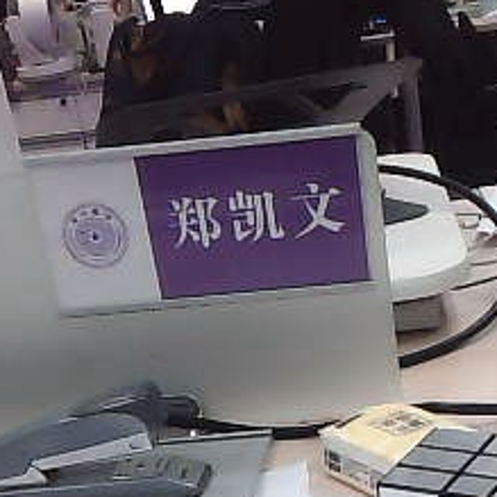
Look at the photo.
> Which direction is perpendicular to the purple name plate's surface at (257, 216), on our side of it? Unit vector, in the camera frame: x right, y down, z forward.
[-0.11, 0.29, -0.95]
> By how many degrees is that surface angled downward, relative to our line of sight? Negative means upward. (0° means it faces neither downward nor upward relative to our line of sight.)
15
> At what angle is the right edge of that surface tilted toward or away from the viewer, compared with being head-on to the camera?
toward by 6 degrees
